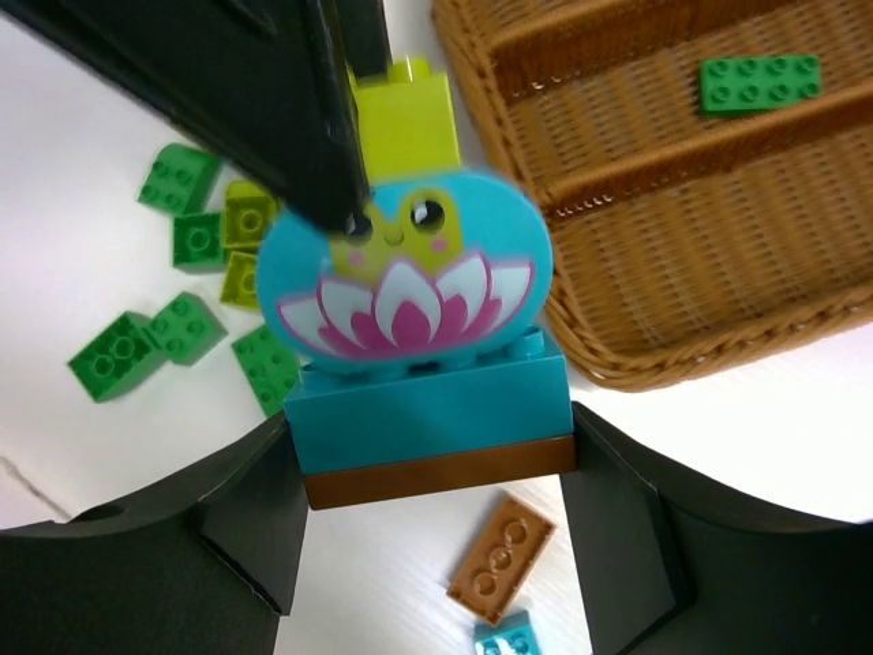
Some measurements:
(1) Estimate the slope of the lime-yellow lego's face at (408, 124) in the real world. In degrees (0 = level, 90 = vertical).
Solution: 20°
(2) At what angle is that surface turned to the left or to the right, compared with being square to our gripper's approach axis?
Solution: 1° to the right
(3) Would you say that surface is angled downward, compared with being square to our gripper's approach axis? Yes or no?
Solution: no
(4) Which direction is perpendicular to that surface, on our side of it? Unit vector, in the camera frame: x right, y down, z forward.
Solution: x=0.01, y=0.22, z=-0.98
